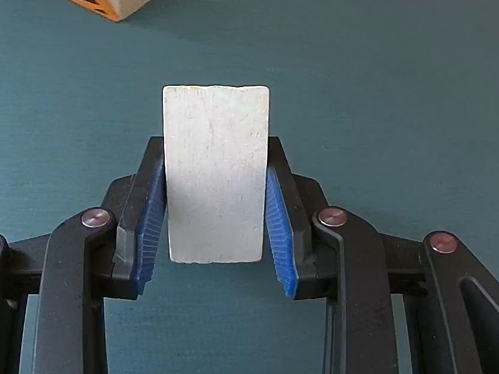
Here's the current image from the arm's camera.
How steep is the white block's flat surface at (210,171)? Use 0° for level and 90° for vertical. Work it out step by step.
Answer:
Normal (right, down, forward): x=0.11, y=0.43, z=-0.90
Up: x=0.16, y=-0.35, z=-0.92
Result: 46°
